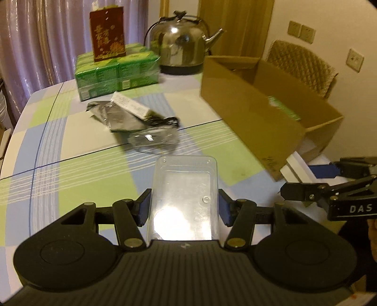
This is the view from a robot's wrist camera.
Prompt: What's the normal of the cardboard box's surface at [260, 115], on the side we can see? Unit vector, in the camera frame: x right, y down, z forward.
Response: [-0.91, 0.26, -0.32]

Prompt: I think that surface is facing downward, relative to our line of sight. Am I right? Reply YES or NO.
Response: YES

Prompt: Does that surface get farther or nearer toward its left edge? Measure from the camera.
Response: farther

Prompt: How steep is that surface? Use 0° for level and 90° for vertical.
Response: 88°

